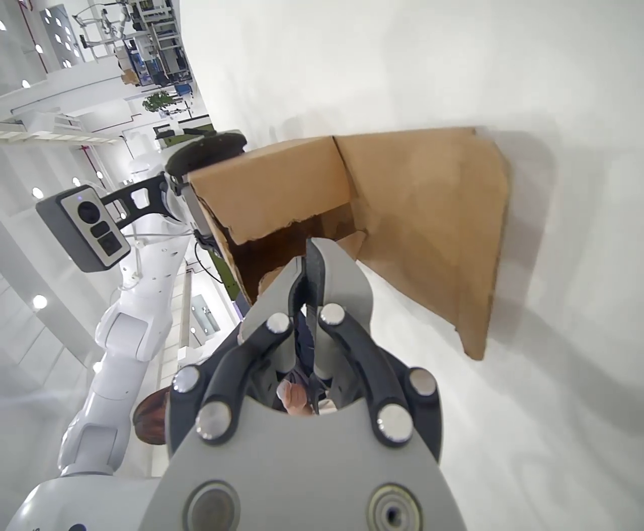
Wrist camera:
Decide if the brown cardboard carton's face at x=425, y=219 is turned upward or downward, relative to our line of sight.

Down.

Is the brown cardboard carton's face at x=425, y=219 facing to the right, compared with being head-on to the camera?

Nope.

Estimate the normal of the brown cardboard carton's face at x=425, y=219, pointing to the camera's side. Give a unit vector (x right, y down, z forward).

[-0.87, 0.40, -0.27]

